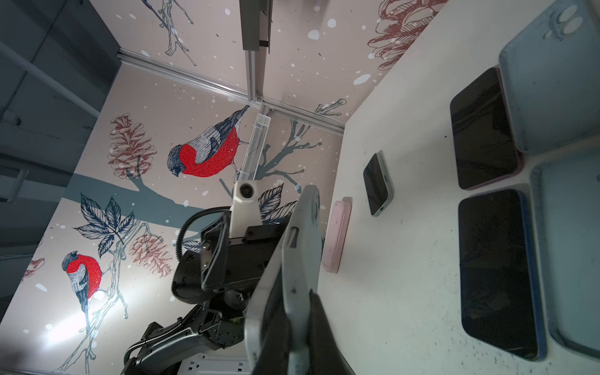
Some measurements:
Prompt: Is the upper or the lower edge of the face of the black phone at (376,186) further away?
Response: The upper edge

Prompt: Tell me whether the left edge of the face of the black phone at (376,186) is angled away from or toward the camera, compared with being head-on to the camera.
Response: Away from the camera

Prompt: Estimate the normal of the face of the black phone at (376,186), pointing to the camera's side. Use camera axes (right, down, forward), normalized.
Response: x=-0.96, y=-0.24, z=-0.16

